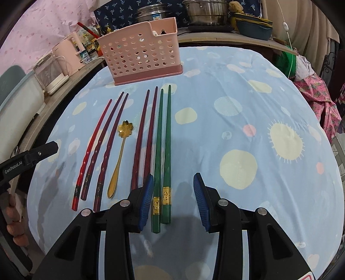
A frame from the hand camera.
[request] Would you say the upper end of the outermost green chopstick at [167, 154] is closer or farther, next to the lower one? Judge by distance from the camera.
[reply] Farther.
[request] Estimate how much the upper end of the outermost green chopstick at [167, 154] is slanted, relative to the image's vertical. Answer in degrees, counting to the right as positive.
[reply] 1
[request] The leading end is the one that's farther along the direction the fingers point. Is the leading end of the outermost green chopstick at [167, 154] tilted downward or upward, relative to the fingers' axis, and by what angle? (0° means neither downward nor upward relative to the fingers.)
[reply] 40° upward.
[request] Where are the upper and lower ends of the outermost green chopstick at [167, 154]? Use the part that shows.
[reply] [169, 84] and [166, 223]
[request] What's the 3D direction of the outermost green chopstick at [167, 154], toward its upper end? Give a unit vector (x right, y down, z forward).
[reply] x=0.00, y=-0.80, z=0.61
